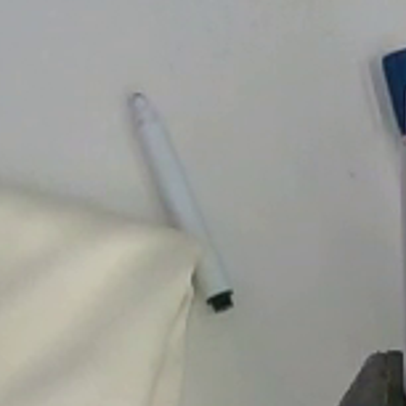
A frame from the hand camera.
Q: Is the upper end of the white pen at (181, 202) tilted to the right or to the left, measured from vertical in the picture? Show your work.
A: Ends: upper (134, 94); lower (228, 308)
Result: Left.
